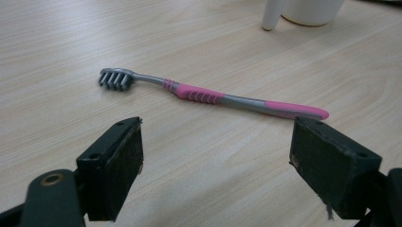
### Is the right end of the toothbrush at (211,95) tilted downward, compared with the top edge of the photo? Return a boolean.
True

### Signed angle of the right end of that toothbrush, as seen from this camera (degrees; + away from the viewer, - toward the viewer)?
-7

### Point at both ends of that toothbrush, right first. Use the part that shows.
(326,121) and (100,71)

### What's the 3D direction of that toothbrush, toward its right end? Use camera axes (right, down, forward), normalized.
x=0.97, y=0.22, z=-0.13

